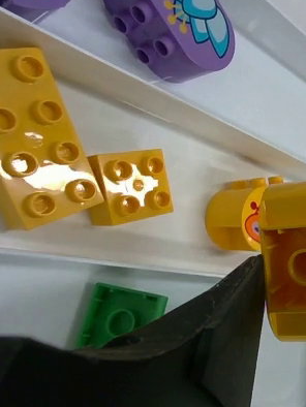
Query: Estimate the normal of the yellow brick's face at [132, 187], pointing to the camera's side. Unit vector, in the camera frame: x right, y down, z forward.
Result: [0.54, -0.01, -0.84]
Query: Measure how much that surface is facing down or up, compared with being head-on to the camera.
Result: 3° up.
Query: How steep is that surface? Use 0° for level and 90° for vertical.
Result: 2°.
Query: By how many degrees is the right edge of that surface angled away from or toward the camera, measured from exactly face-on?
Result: 30° away from the camera.
